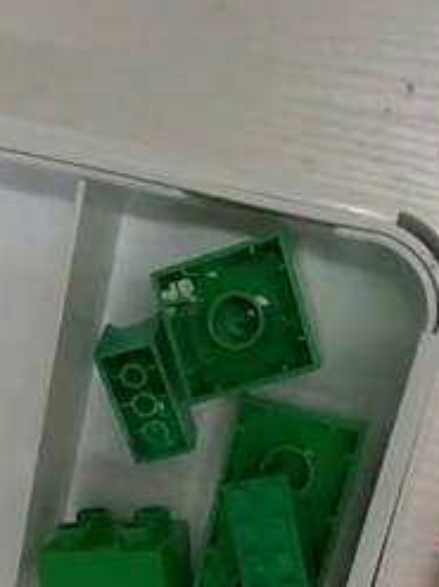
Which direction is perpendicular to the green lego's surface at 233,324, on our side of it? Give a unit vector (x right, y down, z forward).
(-0.16, 0.00, -0.99)
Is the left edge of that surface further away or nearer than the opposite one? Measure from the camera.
Further away.
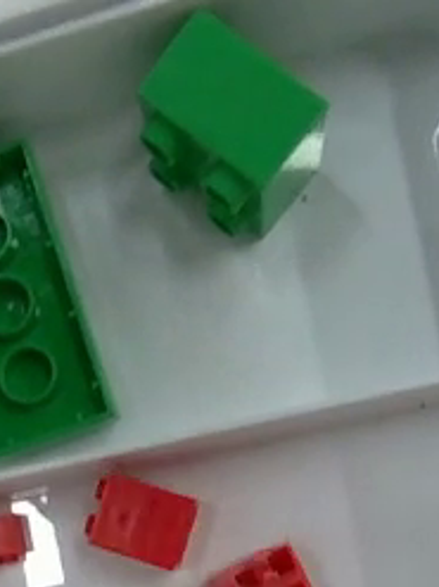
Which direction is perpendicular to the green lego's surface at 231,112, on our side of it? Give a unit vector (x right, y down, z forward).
(-0.03, -0.25, -0.97)
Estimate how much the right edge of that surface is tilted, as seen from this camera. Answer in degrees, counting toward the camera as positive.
2
